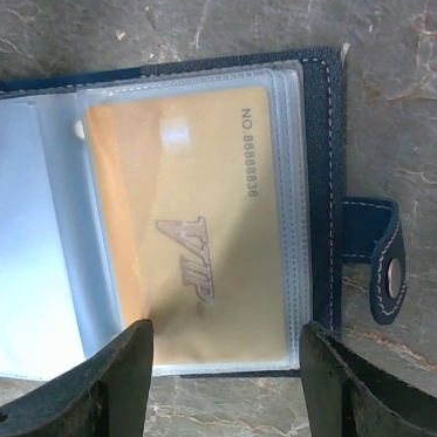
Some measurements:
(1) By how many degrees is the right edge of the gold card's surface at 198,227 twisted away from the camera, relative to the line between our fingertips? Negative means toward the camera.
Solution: -8
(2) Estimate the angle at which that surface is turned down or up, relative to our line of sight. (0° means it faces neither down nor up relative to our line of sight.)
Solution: 13 deg down
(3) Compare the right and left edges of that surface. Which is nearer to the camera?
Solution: Right
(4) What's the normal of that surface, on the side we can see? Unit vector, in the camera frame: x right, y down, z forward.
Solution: x=-0.15, y=0.19, z=-0.97
